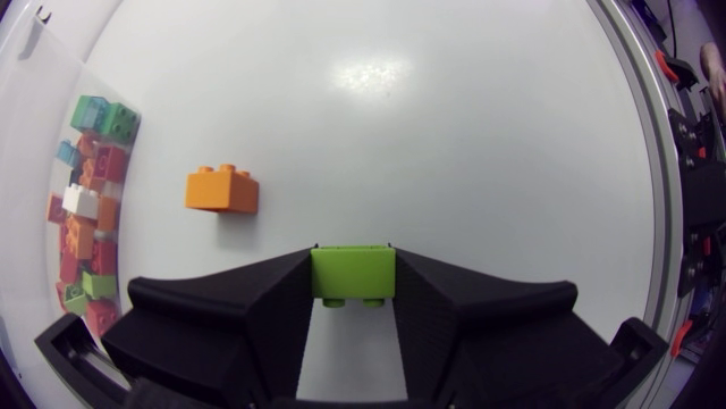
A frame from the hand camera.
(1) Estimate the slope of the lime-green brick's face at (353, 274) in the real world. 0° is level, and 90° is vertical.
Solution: 7 degrees
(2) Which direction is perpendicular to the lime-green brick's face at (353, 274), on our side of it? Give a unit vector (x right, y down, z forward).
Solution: x=0.02, y=-0.05, z=-1.00
